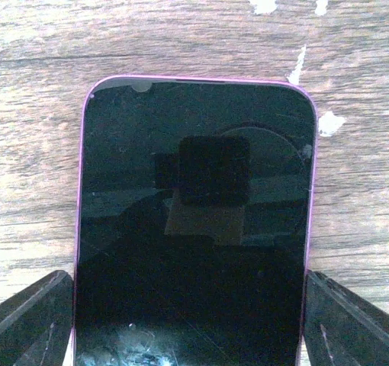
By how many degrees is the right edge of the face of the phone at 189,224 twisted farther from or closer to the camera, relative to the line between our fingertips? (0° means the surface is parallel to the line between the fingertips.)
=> 1 deg closer
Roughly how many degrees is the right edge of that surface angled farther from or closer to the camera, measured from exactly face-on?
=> 1 deg closer
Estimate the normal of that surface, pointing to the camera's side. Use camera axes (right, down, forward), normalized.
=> [0.00, 0.04, -1.00]
